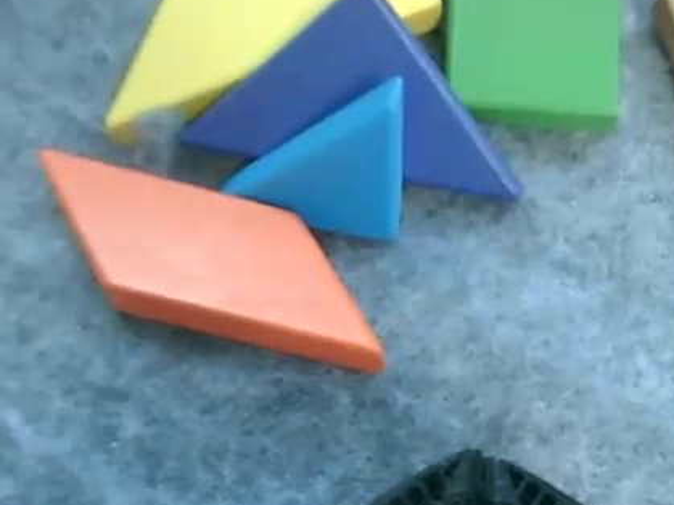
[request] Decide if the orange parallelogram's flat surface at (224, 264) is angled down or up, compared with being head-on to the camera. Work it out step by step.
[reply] Normal (right, down, forward): [-0.01, -0.51, -0.86]
Result: Up.
